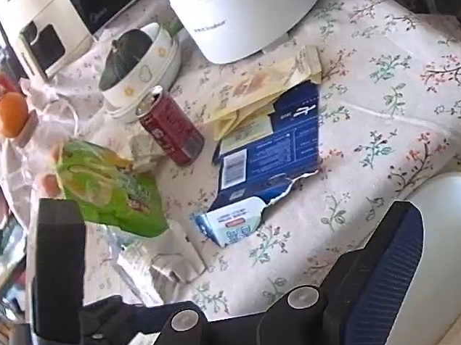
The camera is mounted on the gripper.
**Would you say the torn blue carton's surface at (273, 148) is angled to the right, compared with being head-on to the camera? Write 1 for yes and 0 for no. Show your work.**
Normal (right, down, forward): [-0.53, -0.62, -0.59]
Result: 0

